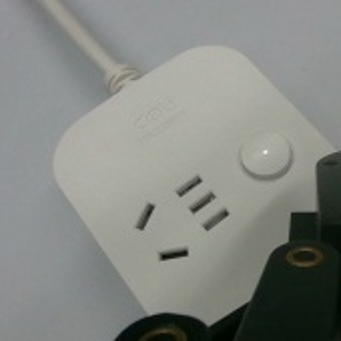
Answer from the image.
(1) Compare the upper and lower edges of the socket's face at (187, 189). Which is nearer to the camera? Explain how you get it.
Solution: Normal (right, down, forward): (-0.29, -0.40, -0.87)
Result: lower
